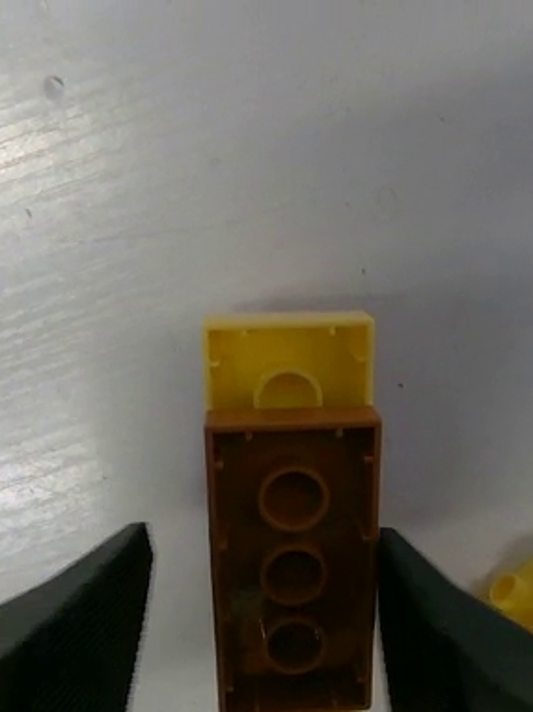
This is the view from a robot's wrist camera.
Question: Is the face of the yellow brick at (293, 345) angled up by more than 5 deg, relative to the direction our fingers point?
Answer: yes

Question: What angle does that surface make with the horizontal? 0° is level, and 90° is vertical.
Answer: 0 deg

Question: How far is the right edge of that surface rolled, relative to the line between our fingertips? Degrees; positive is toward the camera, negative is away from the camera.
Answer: -5

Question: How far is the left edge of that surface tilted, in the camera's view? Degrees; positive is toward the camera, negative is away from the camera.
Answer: 5

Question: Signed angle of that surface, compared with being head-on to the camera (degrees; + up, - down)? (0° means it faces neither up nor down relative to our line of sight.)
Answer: -12

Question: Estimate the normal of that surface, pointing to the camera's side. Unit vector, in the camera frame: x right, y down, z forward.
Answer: x=0.04, y=0.23, z=-0.97

